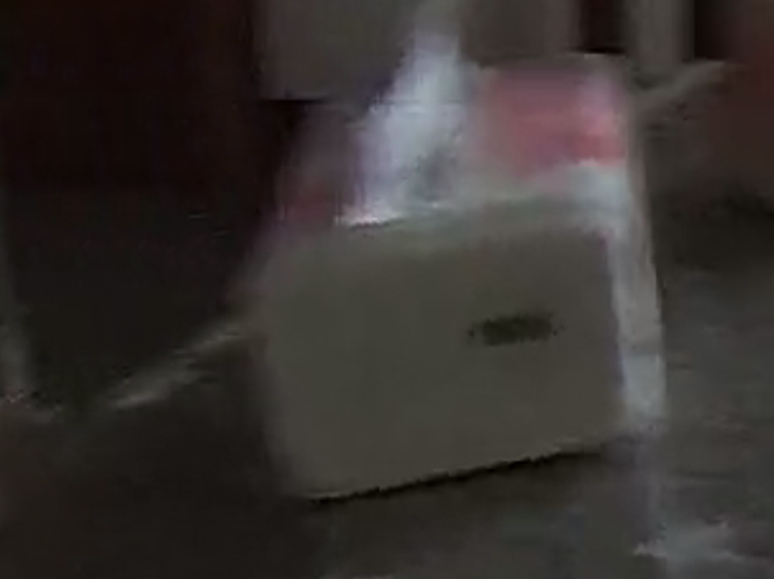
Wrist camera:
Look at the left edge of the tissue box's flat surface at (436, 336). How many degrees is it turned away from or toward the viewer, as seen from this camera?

away from the viewer by 2°

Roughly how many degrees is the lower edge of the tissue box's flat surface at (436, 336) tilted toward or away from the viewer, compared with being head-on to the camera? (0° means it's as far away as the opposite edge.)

away from the viewer by 18°

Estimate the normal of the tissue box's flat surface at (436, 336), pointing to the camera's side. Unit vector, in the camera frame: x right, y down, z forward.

(-0.06, 0.28, -0.96)

